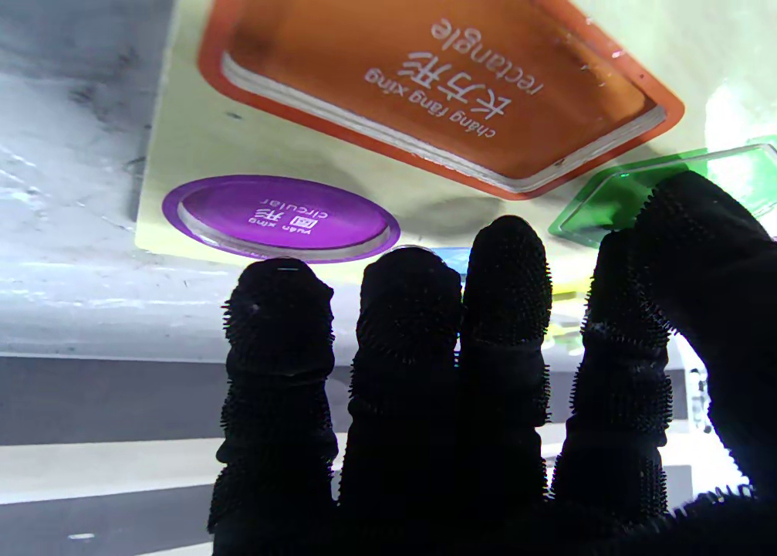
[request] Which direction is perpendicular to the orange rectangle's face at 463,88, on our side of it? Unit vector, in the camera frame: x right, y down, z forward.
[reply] (0.00, 0.96, -0.28)
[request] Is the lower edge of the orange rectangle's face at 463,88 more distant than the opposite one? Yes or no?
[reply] yes
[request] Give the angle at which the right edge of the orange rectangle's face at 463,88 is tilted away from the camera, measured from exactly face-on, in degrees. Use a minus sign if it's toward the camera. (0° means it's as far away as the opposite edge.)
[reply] 4
